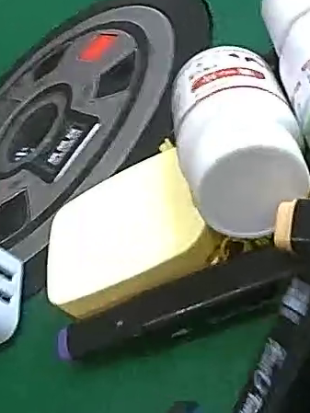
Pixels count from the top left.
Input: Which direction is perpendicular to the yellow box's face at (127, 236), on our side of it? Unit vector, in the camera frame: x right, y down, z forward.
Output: (-0.57, -0.52, -0.63)
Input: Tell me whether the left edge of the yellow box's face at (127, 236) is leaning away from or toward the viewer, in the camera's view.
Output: Away from the viewer.
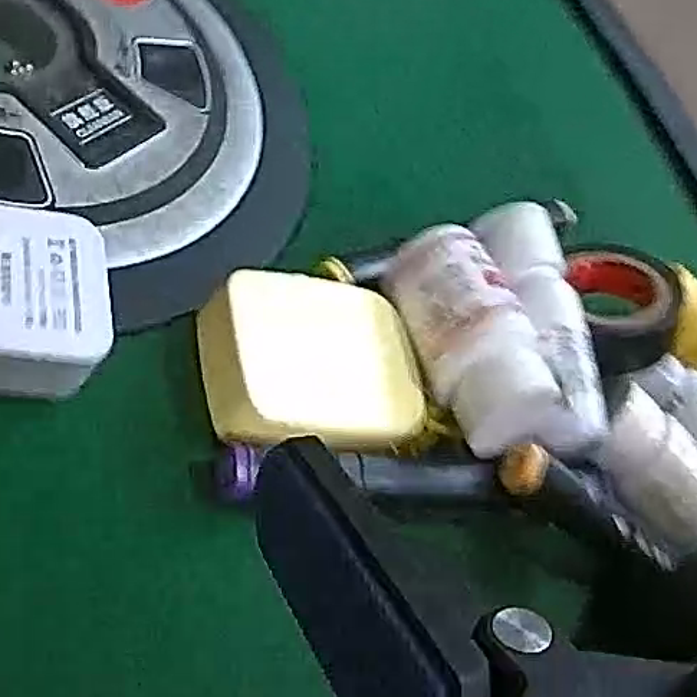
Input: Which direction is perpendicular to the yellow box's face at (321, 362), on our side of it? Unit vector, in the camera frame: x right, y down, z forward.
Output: (0.56, -0.48, -0.68)
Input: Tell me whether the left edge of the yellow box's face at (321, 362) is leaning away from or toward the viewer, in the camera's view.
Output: Toward the viewer.
